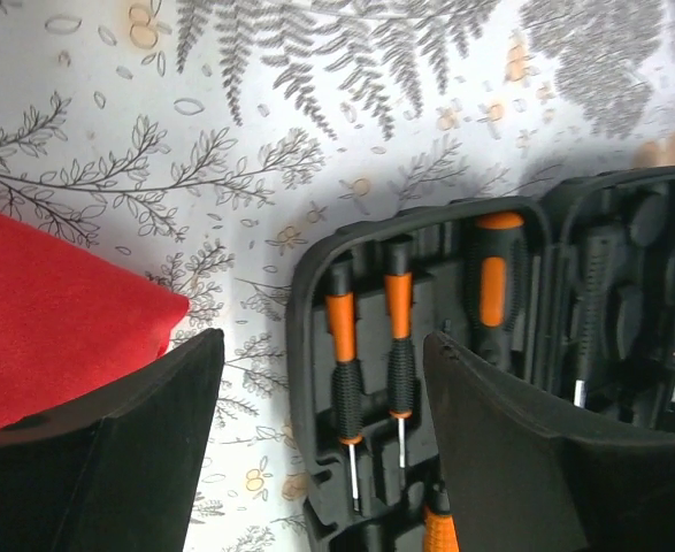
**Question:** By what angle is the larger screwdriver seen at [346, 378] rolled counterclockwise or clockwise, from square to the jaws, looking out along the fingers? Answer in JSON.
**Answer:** {"direction": "CCW", "degrees": 5}

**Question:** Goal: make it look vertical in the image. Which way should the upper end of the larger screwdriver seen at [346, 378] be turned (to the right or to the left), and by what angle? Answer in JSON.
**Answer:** {"turn": "right", "degrees": 4}

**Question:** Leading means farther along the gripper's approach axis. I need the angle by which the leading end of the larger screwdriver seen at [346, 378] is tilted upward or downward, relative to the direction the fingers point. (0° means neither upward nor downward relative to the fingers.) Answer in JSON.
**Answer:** {"direction": "up", "degrees": 60}

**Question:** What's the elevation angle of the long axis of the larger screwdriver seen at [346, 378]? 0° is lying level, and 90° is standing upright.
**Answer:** 1 degree.

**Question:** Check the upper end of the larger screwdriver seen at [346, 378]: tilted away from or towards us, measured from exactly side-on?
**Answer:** Towards.

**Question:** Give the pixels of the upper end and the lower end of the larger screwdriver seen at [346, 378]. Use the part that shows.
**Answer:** [337, 258] and [356, 511]

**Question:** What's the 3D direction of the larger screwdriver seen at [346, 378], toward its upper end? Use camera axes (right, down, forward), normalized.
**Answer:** x=-0.07, y=-0.94, z=-0.34

